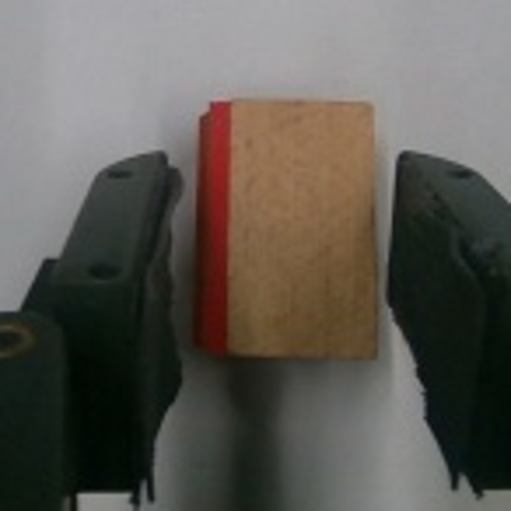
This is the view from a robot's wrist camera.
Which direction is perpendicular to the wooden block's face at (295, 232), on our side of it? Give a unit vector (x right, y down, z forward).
[0.02, -0.03, -1.00]
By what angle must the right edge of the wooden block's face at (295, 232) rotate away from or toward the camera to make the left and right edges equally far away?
turn it 4 degrees toward the camera
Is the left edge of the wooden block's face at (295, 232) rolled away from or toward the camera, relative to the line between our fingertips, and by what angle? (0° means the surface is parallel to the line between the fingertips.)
2 degrees away from the camera
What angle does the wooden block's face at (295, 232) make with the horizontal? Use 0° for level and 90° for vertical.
1 degree
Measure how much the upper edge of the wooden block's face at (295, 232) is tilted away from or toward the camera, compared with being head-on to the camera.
3 degrees away from the camera
